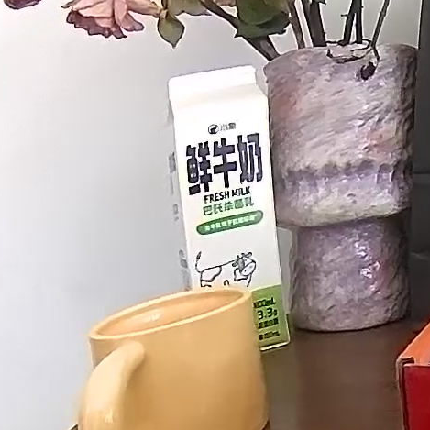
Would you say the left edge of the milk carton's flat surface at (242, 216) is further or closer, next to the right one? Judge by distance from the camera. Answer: Closer
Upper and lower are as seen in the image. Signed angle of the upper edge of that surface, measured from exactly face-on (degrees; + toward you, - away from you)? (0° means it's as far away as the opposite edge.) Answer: 1
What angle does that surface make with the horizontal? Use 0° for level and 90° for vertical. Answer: 89 degrees
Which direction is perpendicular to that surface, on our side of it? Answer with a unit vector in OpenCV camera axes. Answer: [0.15, 0.02, -0.99]
